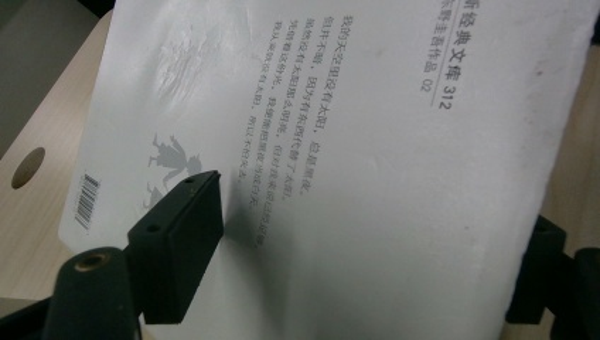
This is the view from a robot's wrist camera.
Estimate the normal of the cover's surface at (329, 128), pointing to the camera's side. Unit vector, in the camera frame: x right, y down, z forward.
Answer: x=-0.56, y=-0.09, z=-0.83
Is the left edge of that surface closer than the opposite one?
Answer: no
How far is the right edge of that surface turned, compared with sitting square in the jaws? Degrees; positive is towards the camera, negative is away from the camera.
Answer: 34
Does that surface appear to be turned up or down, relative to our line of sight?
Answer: up
